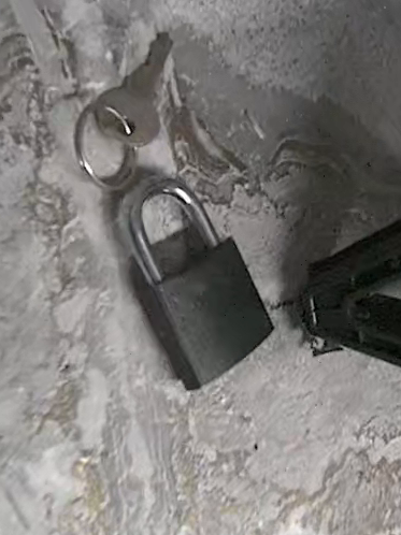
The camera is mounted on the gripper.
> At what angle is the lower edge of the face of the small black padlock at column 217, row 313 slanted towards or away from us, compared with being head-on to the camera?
Towards by 6 deg.
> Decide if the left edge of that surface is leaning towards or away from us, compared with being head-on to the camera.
Towards.
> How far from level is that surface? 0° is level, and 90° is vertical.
7 deg.
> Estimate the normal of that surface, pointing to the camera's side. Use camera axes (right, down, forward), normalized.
x=0.48, y=-0.14, z=-0.87
